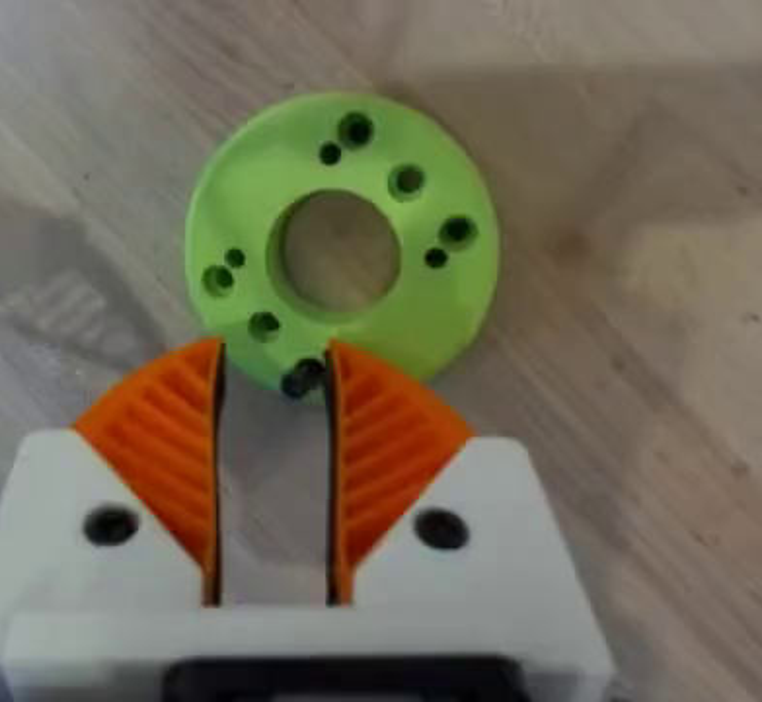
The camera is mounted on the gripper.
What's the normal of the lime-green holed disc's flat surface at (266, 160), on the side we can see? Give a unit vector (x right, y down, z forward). [-0.08, 0.25, -0.96]
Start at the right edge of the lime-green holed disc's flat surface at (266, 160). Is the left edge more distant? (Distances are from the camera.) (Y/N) Y
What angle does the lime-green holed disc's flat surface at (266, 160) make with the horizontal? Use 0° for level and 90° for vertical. 2°
